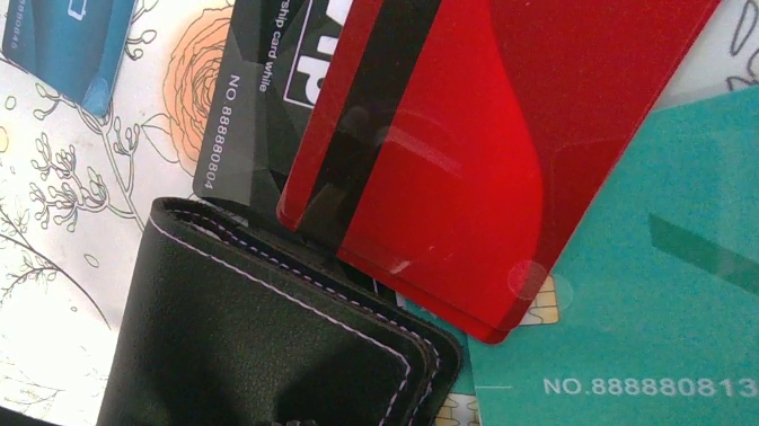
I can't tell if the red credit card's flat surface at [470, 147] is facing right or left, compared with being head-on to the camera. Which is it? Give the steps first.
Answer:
Normal (right, down, forward): [-0.35, 0.01, -0.94]
Result: left
